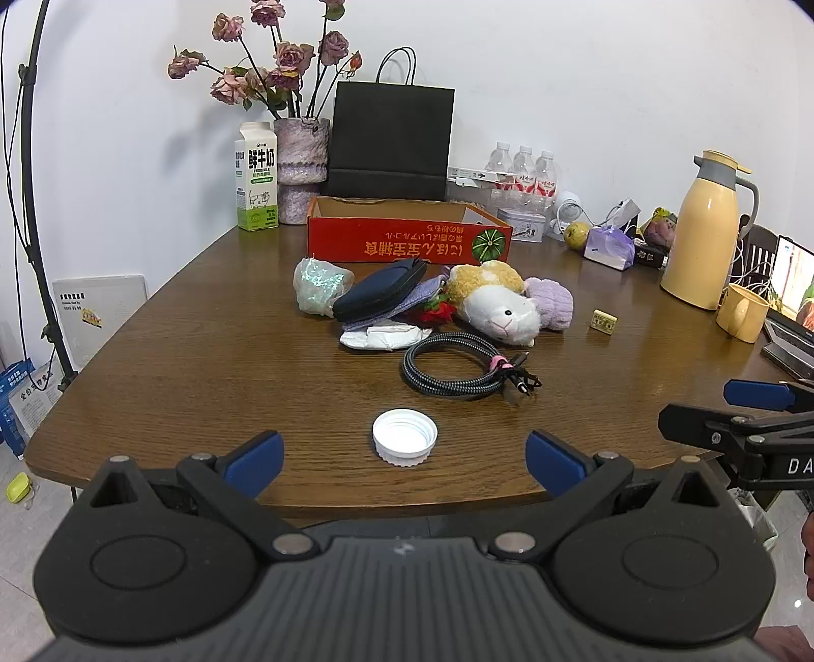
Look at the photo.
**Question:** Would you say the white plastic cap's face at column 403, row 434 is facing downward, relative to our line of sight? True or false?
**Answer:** false

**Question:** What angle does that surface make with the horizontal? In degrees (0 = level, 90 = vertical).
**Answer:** 5°

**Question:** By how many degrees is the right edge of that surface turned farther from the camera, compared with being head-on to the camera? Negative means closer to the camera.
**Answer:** 8

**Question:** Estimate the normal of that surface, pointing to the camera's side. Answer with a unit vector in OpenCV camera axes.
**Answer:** x=0.10, y=-0.84, z=-0.53

